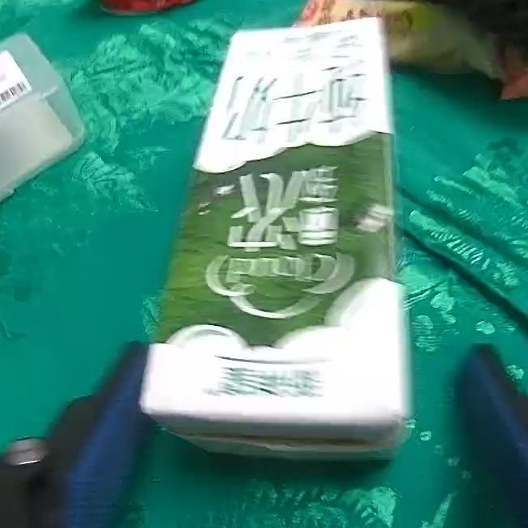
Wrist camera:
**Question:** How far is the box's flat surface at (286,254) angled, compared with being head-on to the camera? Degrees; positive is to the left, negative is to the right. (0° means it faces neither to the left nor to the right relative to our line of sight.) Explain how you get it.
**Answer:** Normal (right, down, forward): (-0.23, -0.53, -0.82)
Result: 13

